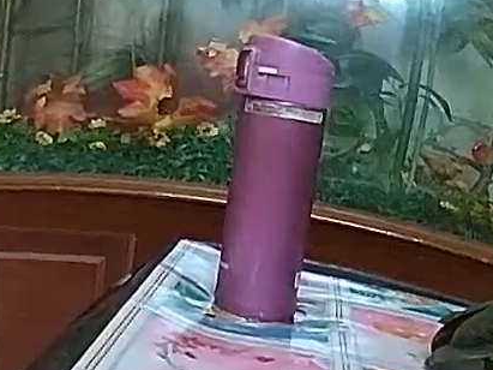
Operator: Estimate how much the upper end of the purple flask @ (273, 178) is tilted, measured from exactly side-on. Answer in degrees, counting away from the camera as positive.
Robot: -7
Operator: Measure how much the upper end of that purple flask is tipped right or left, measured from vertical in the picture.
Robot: Right by 10 degrees
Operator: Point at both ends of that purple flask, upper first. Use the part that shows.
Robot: (296, 40) and (248, 319)
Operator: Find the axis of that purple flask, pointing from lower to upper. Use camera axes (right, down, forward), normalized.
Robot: x=0.16, y=-0.98, z=-0.13
